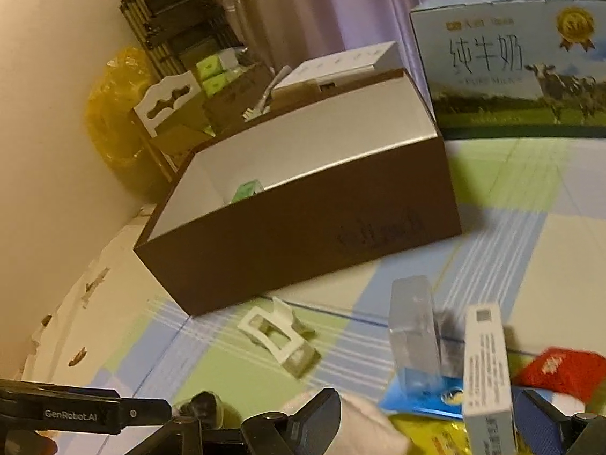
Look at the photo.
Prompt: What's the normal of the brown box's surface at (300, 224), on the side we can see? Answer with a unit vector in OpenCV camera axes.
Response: x=-0.05, y=0.60, z=-0.80

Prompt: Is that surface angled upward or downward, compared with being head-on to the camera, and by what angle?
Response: 37° down.

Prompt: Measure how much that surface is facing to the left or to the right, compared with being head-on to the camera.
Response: 4° left.

